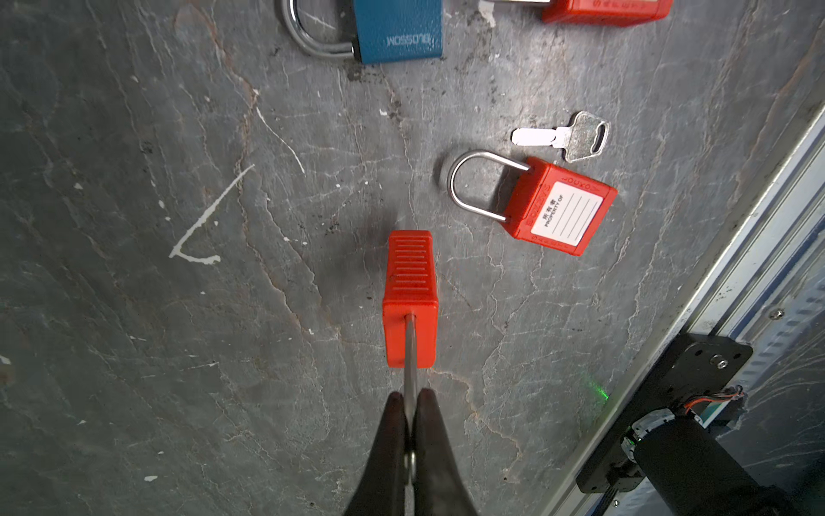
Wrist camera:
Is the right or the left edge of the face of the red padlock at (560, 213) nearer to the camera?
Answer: left
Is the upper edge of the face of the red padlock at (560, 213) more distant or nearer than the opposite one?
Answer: nearer
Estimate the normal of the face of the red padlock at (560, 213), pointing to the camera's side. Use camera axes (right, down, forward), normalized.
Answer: [0.12, 0.48, -0.87]
